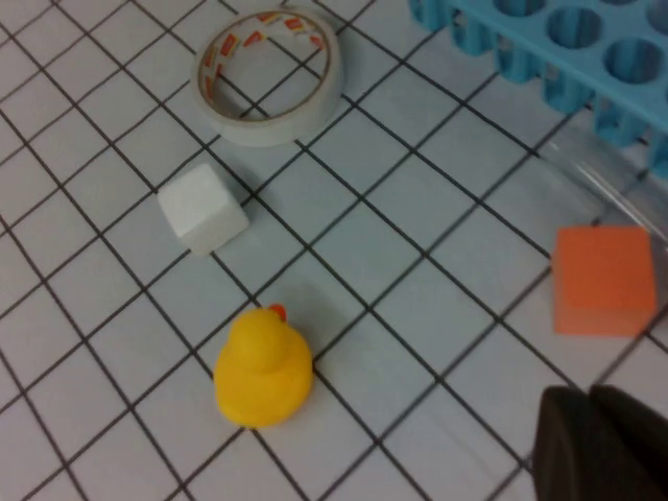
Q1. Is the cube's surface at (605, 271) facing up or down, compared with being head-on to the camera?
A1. up

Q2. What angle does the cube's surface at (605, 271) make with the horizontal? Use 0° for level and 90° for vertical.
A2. 2°

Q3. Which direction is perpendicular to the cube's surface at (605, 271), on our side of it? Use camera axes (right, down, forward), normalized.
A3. x=-0.18, y=-0.44, z=-0.88

